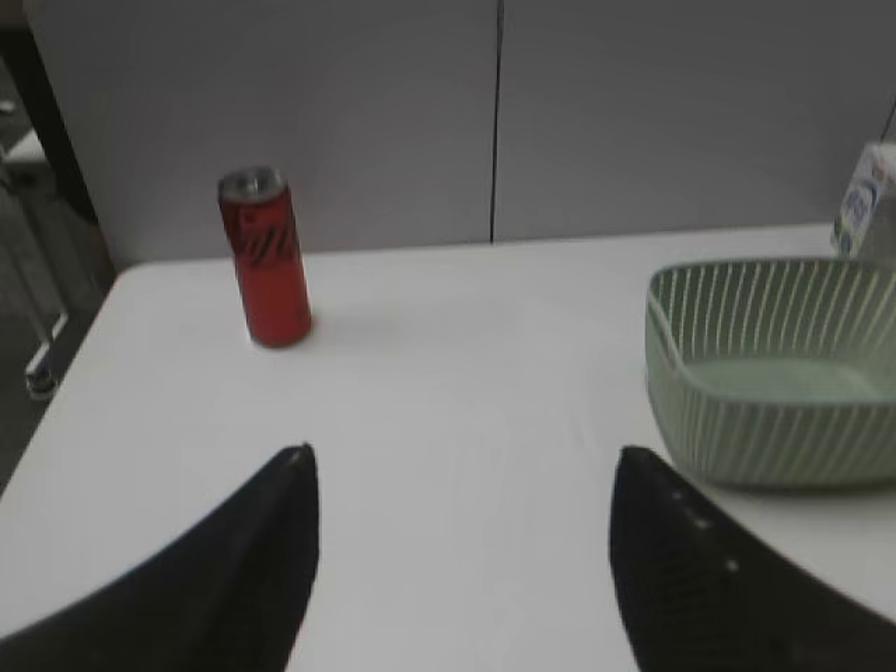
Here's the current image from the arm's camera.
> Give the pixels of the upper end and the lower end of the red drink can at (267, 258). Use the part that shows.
(249, 168) and (284, 345)
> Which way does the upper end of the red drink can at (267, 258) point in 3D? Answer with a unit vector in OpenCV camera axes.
[-0.05, -0.85, -0.53]
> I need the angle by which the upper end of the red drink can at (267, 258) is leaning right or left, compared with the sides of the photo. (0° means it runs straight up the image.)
Left by 11°.
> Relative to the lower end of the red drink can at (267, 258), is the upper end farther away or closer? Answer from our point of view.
Closer.
